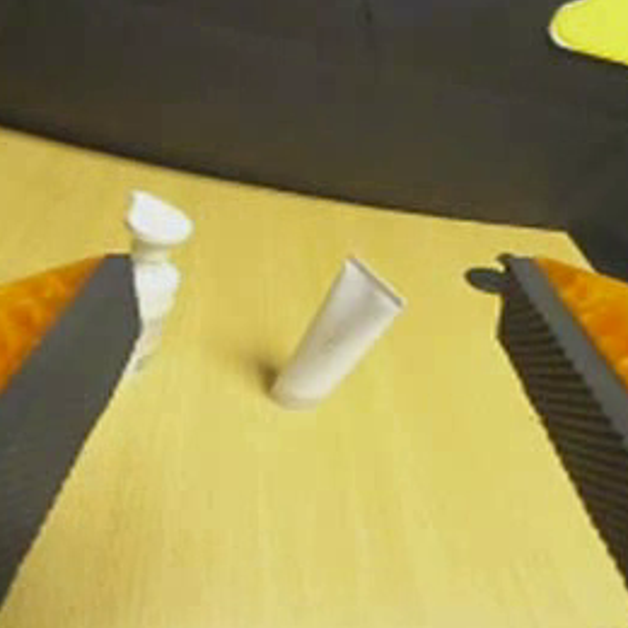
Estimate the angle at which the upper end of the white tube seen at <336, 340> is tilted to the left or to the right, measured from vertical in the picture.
to the right by 35°
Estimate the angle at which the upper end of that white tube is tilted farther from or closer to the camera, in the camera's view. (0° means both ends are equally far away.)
closer to the camera by 46°
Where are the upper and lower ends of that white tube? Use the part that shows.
<383, 270> and <288, 406>
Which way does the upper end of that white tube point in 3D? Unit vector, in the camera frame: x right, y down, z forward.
(0.34, -0.64, -0.69)
